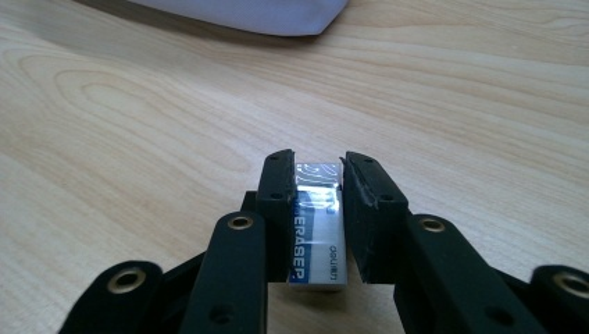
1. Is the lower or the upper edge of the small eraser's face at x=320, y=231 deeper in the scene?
upper
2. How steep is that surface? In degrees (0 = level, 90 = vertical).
6 deg
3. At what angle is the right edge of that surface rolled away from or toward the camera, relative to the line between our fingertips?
away by 1 deg
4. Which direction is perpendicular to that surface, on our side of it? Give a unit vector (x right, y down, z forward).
[0.02, -0.58, -0.81]
